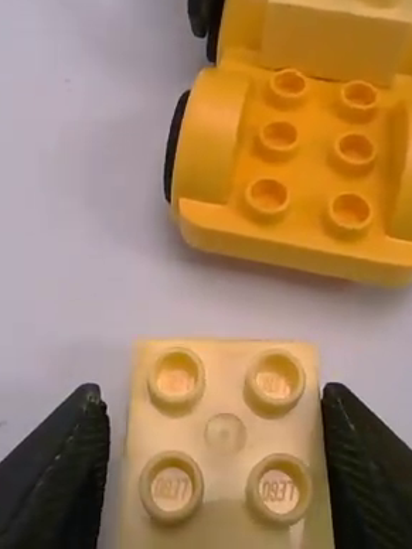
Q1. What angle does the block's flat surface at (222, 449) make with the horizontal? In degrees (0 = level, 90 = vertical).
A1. 2°

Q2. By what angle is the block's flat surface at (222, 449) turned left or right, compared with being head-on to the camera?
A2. 2° right

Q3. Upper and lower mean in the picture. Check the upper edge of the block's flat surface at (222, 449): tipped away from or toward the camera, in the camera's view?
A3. Away from the camera

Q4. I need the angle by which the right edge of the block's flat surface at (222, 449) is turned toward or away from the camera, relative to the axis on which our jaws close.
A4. 1° away from the camera

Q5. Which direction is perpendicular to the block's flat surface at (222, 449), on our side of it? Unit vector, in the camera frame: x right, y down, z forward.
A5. (0.01, -0.44, -0.90)

